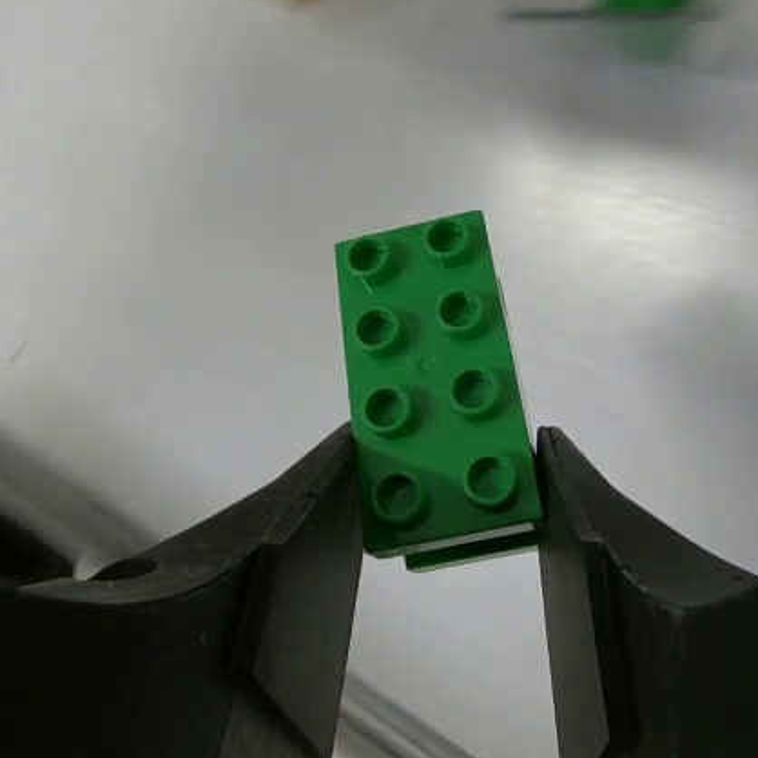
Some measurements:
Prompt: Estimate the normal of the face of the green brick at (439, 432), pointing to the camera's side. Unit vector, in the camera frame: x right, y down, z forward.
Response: [-0.26, -0.32, -0.91]

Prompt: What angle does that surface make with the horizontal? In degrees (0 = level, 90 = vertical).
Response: 31 degrees.

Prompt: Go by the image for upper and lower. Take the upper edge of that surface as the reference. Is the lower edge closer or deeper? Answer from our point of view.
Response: Closer.

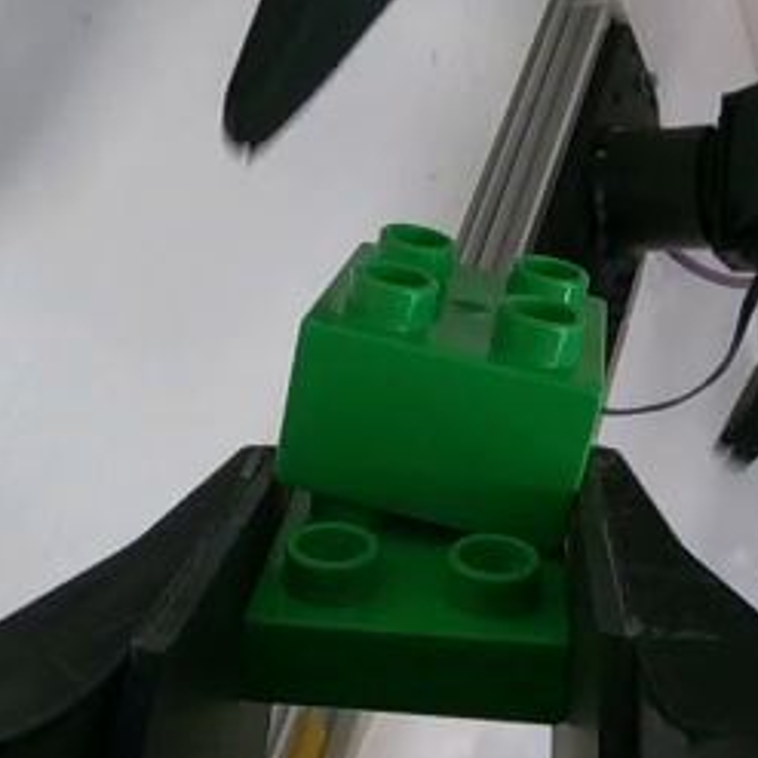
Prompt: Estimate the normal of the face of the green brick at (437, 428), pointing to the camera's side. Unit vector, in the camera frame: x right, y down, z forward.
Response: [-0.14, 0.30, -0.94]

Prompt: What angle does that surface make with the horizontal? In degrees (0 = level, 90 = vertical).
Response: 67 degrees.

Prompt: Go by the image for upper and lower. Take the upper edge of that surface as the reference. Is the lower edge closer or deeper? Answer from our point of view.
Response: Deeper.

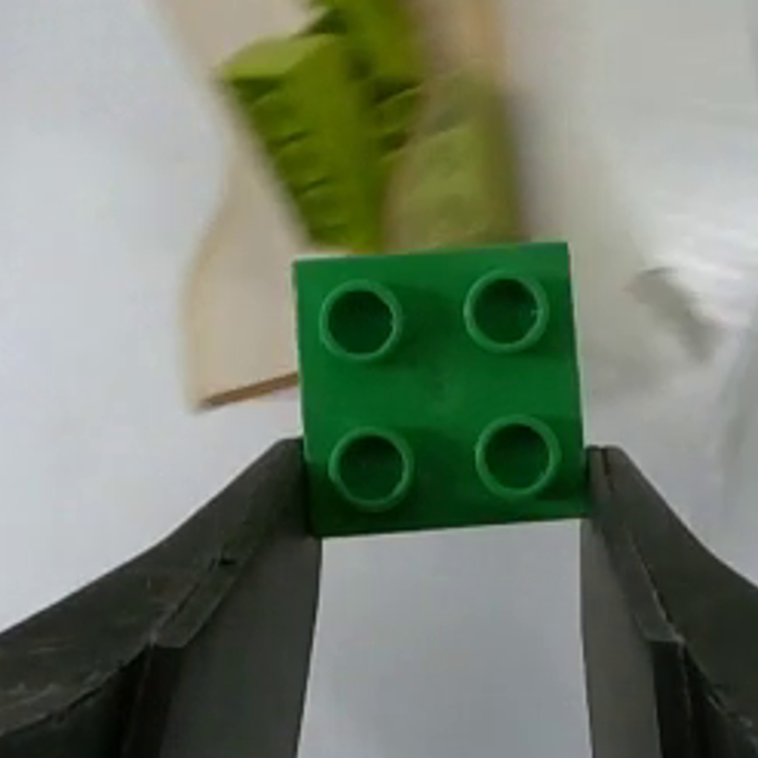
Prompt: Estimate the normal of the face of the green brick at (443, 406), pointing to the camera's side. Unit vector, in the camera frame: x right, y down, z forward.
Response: [-0.09, -0.03, -1.00]

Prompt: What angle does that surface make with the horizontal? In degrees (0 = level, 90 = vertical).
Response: 38 degrees.

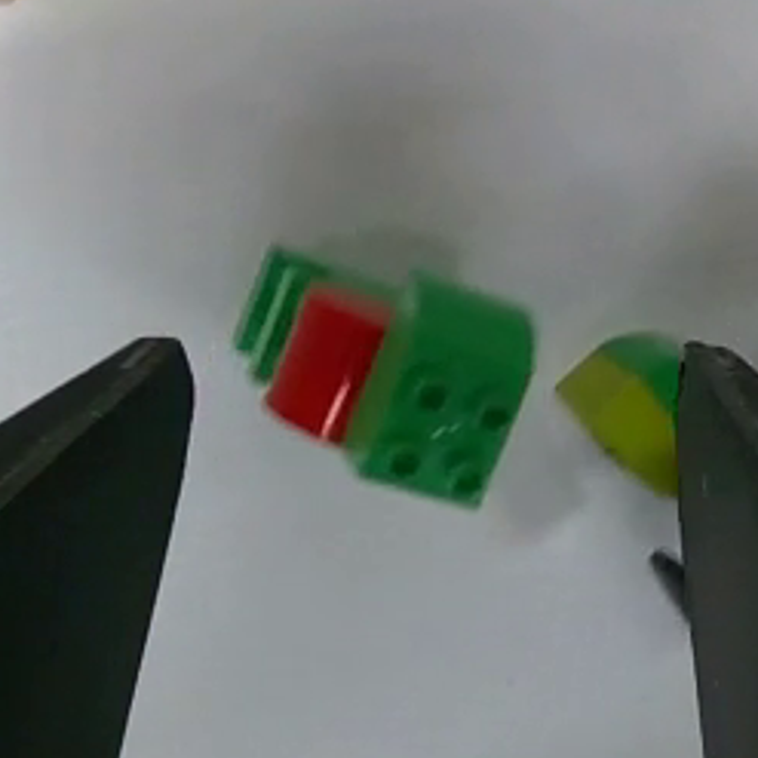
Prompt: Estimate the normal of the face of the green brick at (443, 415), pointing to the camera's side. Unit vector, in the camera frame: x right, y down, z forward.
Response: [0.31, 0.26, -0.91]

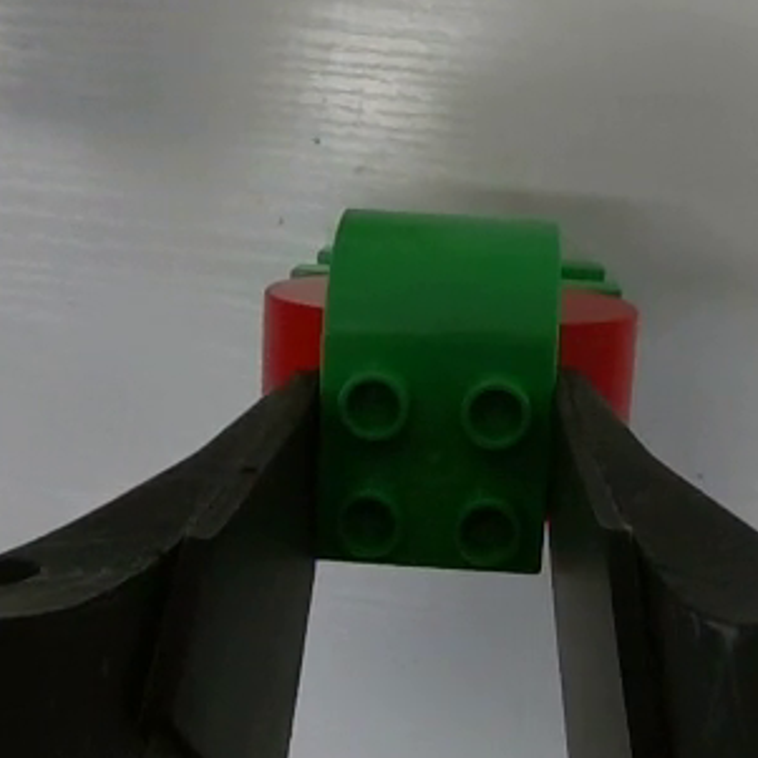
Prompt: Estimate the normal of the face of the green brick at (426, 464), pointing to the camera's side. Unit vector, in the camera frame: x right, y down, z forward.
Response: [-0.08, 0.19, -0.98]

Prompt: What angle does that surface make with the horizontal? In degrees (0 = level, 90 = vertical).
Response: 5 degrees.

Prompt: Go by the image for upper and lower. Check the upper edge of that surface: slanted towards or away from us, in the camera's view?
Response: Towards.

